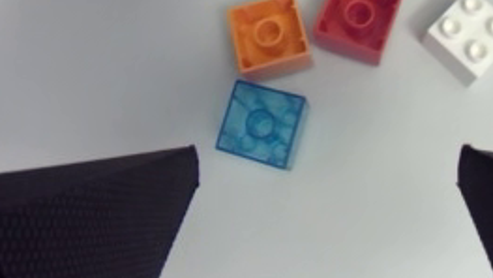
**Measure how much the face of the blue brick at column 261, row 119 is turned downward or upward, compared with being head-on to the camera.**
up by 6°

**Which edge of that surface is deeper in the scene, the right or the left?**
left

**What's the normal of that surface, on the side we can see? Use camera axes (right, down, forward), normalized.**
[-0.22, -0.06, -0.97]

